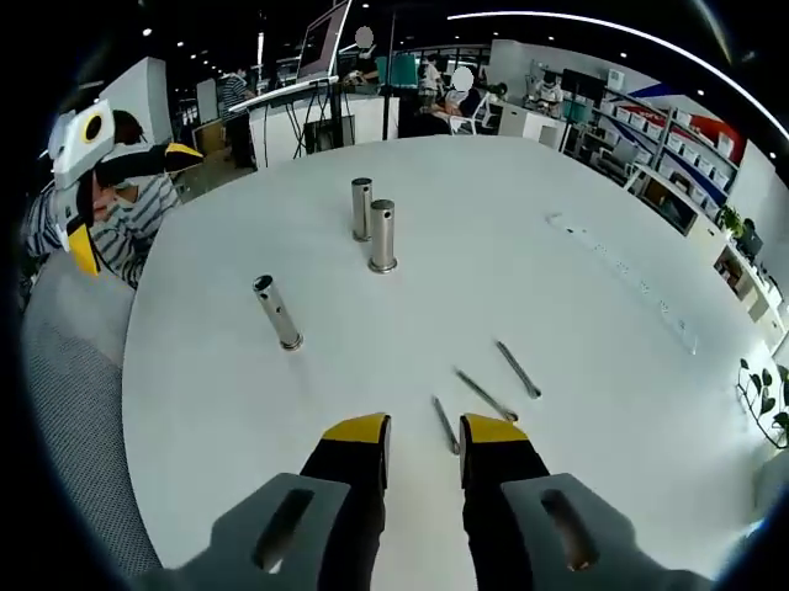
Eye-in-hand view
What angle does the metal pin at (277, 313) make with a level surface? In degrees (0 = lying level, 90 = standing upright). 89 deg.
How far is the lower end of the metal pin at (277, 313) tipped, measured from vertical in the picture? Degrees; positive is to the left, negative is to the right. -27
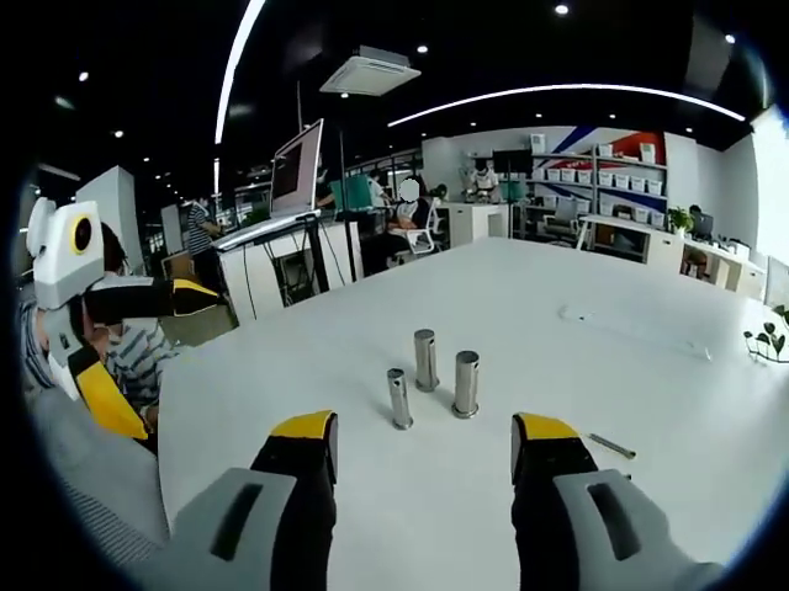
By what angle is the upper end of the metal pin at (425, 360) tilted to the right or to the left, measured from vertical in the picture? To the left by 3 deg.
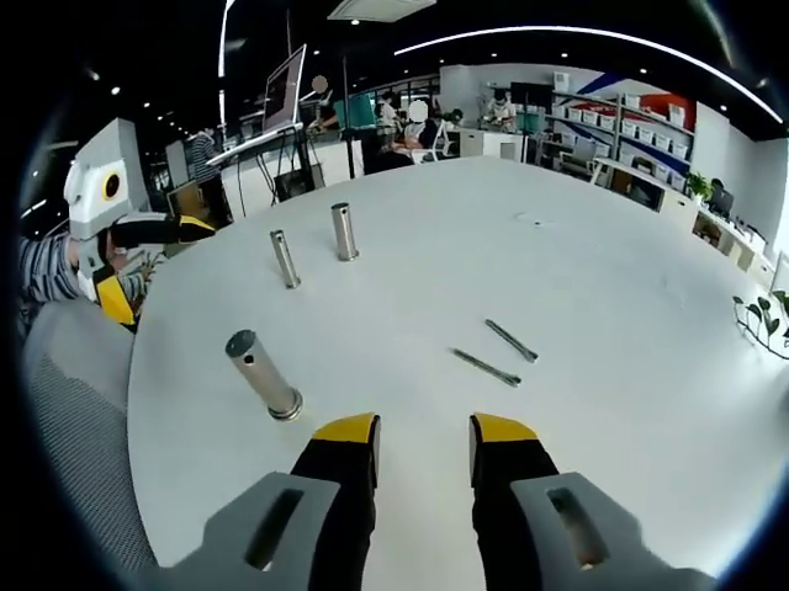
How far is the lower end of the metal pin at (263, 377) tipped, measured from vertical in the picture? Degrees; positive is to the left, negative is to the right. -37
